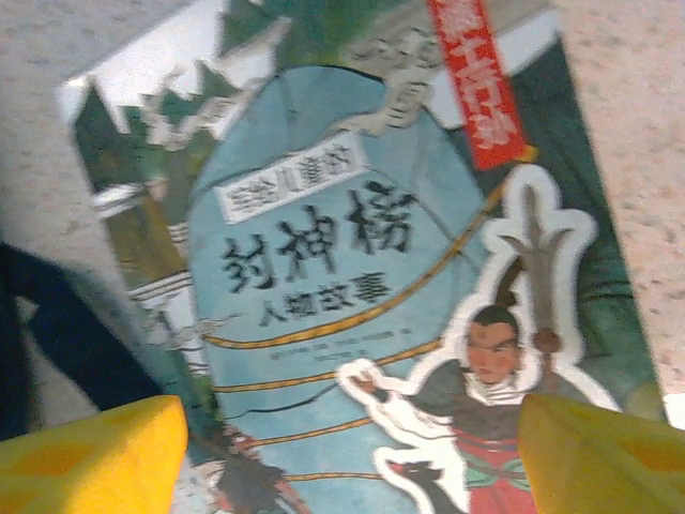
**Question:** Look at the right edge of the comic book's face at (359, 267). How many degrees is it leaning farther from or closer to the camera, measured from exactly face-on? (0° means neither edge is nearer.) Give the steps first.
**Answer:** Normal (right, down, forward): (-0.38, 0.17, -0.91)
Result: closer to the camera by 20°

